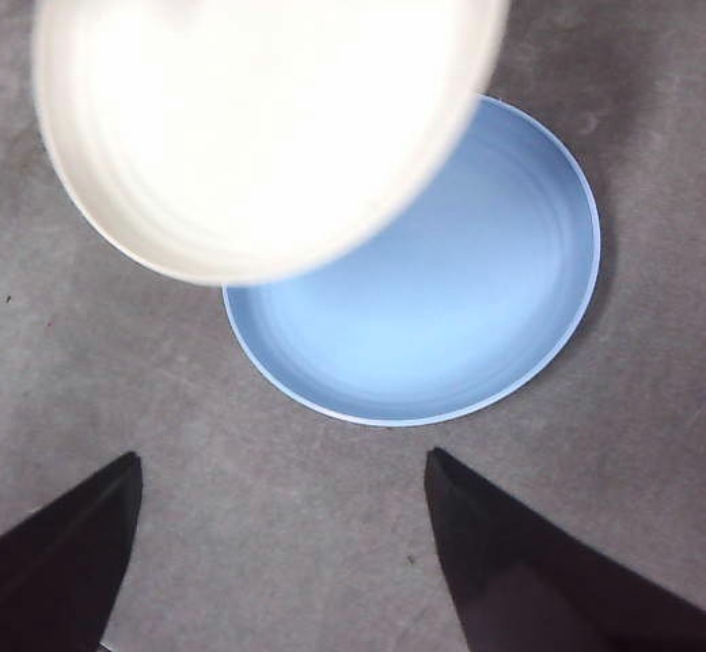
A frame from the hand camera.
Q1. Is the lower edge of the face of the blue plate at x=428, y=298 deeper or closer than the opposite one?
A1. Closer

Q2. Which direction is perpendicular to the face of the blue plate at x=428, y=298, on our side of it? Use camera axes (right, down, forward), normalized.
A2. [-0.20, -0.35, -0.92]

